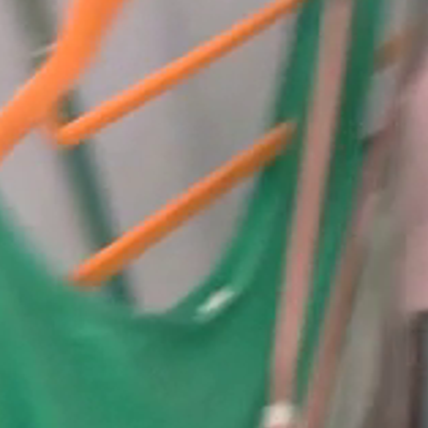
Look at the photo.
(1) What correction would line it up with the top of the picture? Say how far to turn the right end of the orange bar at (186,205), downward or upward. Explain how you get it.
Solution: Ends: right (295,127); left (78,284)
Result: Turn it downward by 36°.
